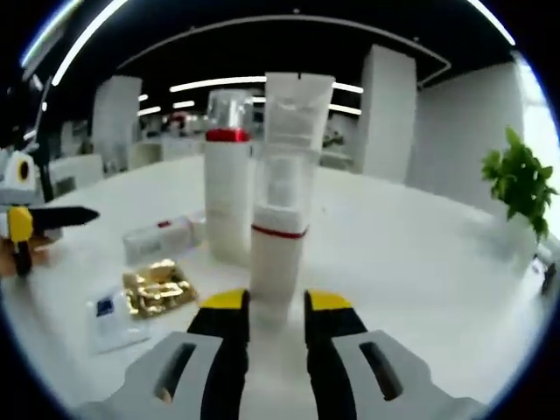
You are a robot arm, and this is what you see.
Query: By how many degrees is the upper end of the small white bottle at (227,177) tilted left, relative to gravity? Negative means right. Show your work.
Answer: Ends: upper (232,89); lower (229,265)
Axis, lower to upper (right, down, forward): (0.08, -0.94, -0.33)
Up: (0.10, -0.92, -0.38)
Result: 0
